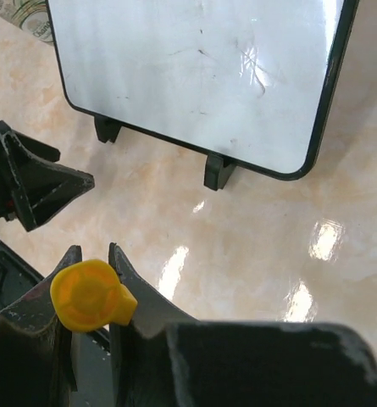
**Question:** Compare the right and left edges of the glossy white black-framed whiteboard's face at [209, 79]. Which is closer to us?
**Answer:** Right.

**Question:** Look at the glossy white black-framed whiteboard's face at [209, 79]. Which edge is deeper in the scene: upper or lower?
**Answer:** Lower.

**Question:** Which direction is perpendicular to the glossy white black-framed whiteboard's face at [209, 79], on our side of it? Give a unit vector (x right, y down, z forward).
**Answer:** (-0.63, 0.45, -0.63)

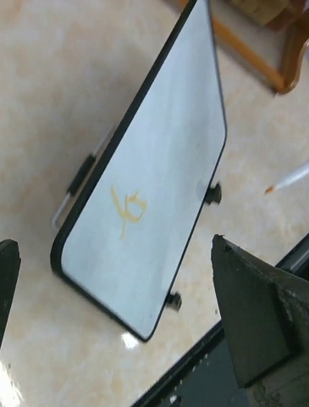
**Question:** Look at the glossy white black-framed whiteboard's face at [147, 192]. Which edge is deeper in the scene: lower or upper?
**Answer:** Lower.

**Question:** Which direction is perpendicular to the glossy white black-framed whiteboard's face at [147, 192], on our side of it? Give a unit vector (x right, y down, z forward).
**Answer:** (0.89, 0.19, -0.41)

